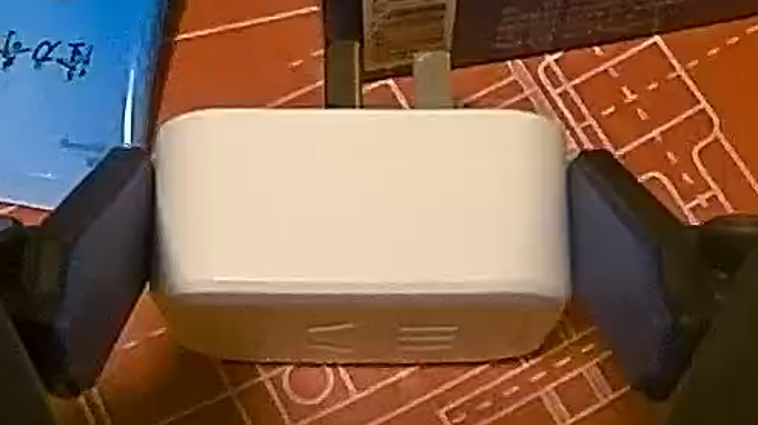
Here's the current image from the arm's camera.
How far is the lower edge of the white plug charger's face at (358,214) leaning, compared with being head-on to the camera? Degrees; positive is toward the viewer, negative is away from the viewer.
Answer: 16
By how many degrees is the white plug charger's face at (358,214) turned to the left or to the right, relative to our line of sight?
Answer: To the left by 2°.
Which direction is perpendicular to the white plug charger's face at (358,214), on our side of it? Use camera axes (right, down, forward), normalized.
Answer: x=-0.02, y=-0.28, z=-0.96
